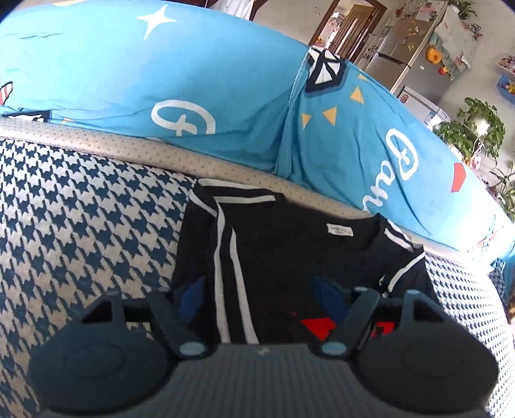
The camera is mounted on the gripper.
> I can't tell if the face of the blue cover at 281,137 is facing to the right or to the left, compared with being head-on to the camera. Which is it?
right
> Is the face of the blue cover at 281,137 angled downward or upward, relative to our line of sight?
down
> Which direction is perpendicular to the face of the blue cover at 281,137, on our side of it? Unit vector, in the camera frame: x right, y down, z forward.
(0.12, 0.45, -0.89)
